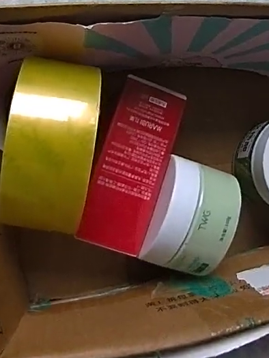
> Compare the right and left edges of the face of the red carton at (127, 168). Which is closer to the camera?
left
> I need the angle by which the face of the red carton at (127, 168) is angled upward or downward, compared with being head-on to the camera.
3° up
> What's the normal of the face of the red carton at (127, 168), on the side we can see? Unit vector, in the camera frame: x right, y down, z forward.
(0.26, -0.04, -0.96)
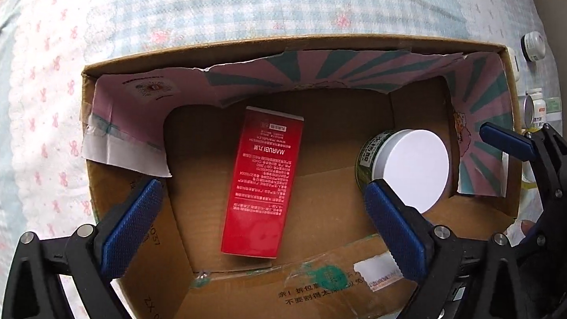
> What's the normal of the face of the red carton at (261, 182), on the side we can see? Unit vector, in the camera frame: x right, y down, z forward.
(0.22, 0.05, -0.97)
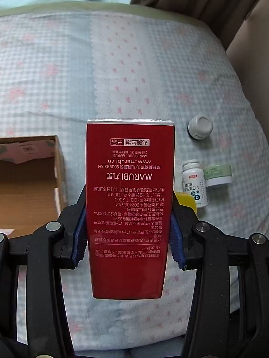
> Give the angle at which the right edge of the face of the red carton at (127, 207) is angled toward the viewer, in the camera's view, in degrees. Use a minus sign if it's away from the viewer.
-2
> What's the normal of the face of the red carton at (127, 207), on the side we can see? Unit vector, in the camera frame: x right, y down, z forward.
(0.07, 0.16, -0.98)
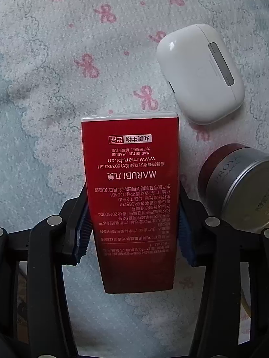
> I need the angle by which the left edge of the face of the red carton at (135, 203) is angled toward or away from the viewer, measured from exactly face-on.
2° toward
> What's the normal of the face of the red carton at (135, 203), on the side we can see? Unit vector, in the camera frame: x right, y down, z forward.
(0.03, 0.31, -0.95)
